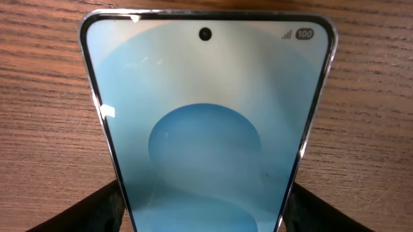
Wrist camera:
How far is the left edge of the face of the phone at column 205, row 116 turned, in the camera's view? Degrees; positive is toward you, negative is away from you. -1
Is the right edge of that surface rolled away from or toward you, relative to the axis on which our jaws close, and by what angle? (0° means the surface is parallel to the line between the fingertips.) 0°
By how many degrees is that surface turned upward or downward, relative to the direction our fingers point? 0°
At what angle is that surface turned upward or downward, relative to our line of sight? 26° down
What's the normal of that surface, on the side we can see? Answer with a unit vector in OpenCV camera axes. [-0.01, 0.44, -0.90]
